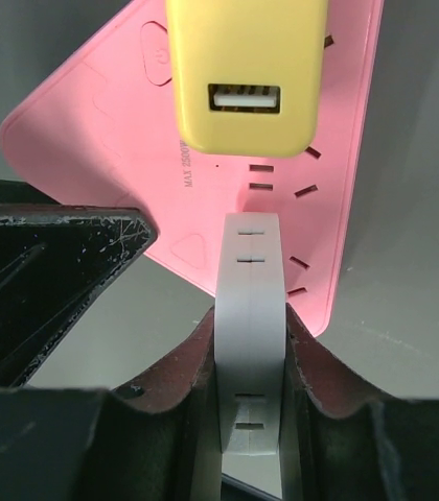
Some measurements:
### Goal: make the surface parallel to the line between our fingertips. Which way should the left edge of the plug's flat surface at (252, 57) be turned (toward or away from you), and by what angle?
turn it 3° toward me

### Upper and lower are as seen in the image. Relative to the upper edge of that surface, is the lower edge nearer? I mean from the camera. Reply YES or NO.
NO

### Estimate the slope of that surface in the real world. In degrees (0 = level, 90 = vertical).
13°

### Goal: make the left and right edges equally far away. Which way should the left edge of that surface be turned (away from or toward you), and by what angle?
turn it 4° toward me

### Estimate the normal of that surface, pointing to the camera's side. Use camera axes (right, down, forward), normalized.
(-0.14, 0.57, -0.81)

